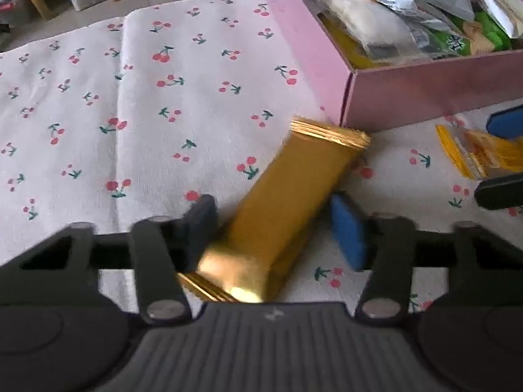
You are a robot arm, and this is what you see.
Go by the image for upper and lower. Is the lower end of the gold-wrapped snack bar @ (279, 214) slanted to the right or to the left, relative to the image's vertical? Left.
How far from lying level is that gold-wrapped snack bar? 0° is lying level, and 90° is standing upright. 1°.
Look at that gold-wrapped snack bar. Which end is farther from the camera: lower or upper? Upper.
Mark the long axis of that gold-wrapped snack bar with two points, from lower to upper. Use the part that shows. (218, 309) and (338, 116)
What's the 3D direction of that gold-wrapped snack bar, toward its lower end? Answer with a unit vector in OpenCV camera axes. x=-0.50, y=0.75, z=-0.43
